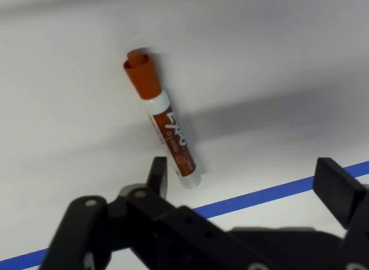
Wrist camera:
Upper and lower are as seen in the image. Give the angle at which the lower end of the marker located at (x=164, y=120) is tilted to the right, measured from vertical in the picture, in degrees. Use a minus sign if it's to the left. 25
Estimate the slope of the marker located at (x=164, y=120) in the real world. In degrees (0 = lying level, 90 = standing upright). 0°
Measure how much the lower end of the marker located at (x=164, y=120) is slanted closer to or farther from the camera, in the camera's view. 37° farther from the camera
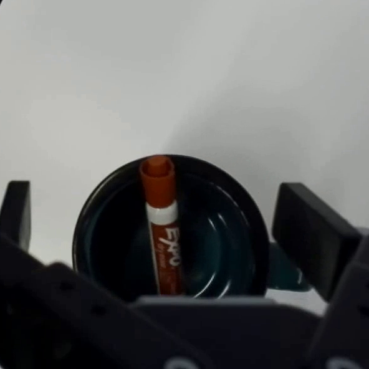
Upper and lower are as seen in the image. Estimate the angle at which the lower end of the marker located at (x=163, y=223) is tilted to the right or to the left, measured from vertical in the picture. 6° to the right
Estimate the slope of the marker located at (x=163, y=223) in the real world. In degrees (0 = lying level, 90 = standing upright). 45°
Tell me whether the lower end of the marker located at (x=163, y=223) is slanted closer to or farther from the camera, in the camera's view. Farther from the camera
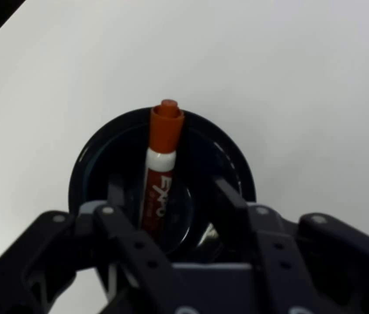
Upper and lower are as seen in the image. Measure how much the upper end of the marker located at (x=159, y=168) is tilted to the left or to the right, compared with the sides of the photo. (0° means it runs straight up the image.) 8° to the right
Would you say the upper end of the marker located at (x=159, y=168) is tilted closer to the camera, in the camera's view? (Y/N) Y
